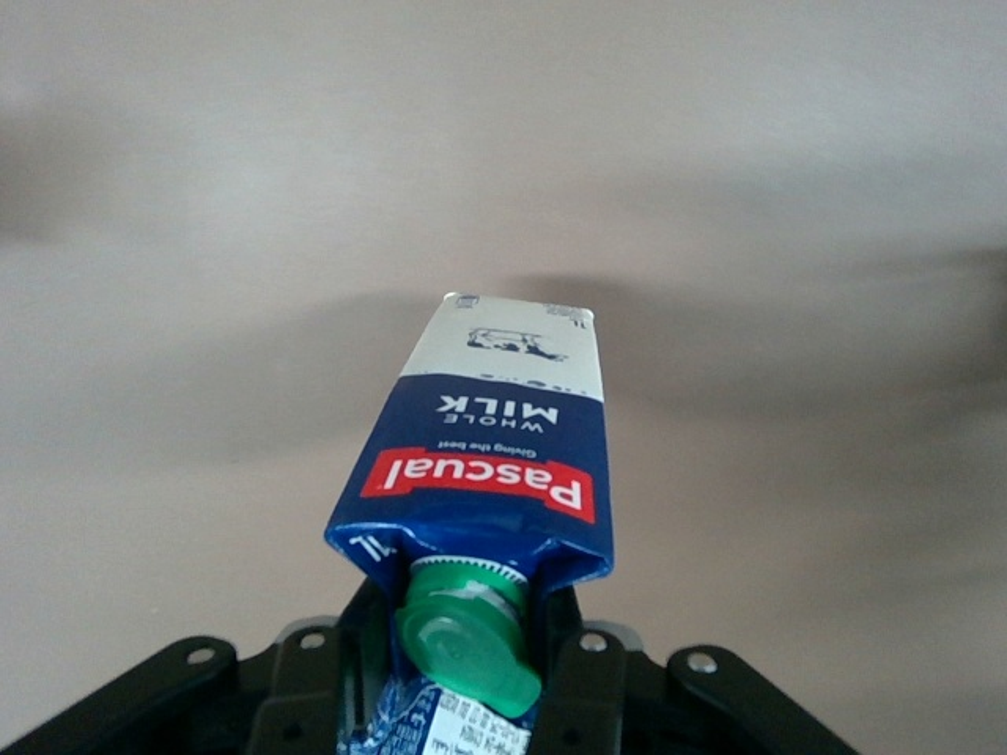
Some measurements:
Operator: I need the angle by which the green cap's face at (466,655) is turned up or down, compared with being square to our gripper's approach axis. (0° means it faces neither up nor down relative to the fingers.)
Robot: Down by 17°
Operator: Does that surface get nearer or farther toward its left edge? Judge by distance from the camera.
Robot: Farther
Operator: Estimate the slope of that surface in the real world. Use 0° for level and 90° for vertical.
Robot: 14°
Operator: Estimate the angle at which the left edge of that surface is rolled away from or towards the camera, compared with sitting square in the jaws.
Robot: Away from the camera by 13°
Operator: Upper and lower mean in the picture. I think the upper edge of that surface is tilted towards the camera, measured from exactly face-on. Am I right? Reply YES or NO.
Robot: YES
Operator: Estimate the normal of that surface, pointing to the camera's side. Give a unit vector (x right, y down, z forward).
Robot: (-0.23, 0.37, -0.90)
